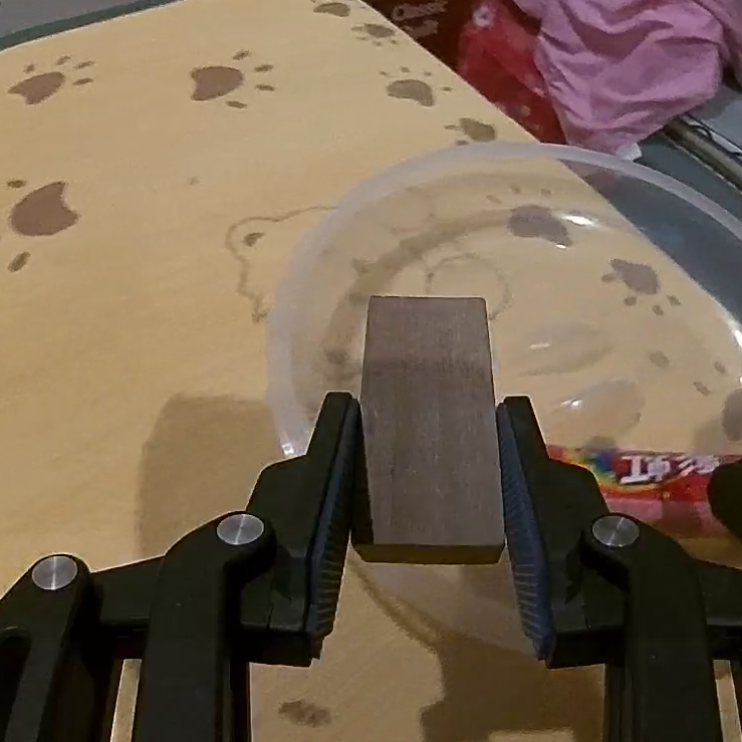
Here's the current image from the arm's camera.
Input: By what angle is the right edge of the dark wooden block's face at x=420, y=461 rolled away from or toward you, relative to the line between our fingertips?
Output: Away by 1°.
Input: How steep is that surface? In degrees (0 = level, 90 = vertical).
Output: 5°.
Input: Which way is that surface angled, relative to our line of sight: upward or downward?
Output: Up.
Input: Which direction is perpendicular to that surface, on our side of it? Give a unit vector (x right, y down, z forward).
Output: x=-0.04, y=-0.52, z=-0.85
